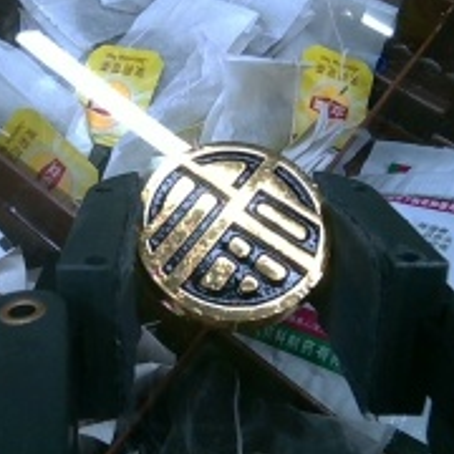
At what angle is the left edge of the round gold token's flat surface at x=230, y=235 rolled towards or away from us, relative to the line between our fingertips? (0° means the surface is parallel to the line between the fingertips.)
4 degrees away
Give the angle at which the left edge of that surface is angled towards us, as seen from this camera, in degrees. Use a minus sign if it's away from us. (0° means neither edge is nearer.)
1
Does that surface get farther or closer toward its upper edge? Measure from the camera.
Farther
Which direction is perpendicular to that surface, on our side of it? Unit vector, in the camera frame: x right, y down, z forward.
x=0.02, y=-0.45, z=-0.90
